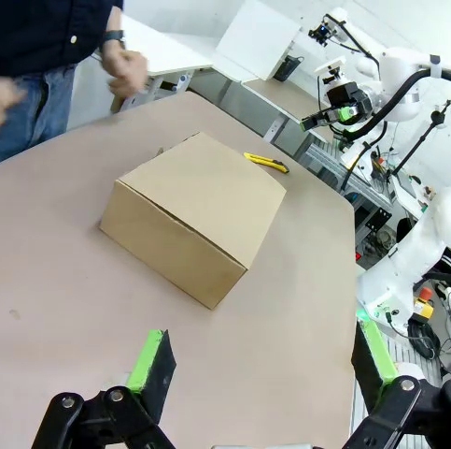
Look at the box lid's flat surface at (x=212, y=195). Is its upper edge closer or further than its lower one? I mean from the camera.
further
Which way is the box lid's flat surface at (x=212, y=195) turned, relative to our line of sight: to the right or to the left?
right
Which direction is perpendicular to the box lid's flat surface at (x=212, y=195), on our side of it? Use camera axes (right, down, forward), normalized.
x=0.46, y=-0.70, z=-0.55
